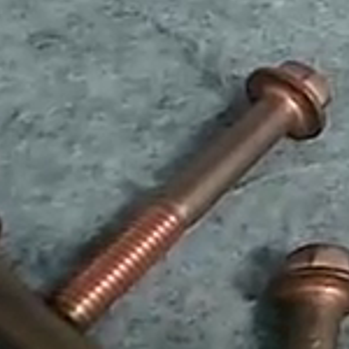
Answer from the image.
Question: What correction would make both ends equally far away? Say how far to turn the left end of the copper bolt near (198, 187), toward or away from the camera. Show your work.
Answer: Ends: left (63, 315); right (319, 72)
Axis, right to left (right, down, forward): x=-0.62, y=0.64, z=-0.45
Result: turn it 28° away from the camera

